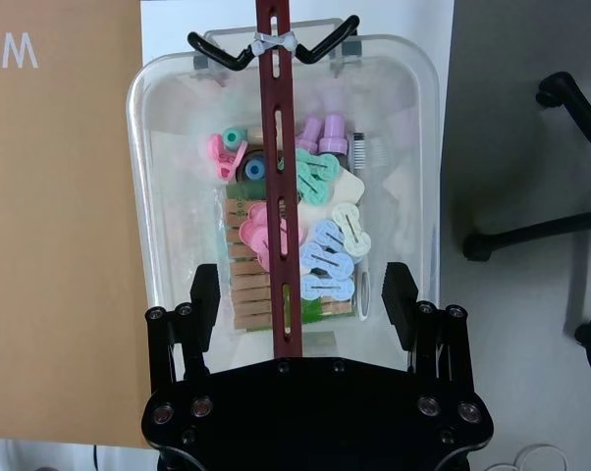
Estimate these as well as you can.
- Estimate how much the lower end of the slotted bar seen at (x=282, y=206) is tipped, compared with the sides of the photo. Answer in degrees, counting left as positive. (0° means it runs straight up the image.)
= -3
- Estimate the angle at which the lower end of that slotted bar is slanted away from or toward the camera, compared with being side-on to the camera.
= 11° away
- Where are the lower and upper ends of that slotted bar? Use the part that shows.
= (x=289, y=356) and (x=274, y=47)
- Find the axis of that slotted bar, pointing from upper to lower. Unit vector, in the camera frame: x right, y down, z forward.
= [0.04, 0.97, 0.24]
